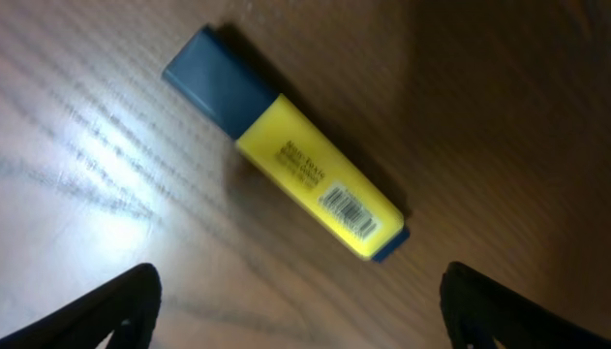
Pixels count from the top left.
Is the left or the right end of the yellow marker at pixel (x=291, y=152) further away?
the right end

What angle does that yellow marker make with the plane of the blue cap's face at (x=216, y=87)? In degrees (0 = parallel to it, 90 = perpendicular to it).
0°

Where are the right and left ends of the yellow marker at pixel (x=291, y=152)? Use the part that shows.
(x=395, y=250) and (x=182, y=50)

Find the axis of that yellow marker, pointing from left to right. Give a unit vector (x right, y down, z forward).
[0.69, 0.64, 0.33]

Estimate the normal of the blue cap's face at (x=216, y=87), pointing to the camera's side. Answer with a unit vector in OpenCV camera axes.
[0.16, 0.31, -0.94]

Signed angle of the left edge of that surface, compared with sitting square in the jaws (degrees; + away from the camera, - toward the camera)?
-8

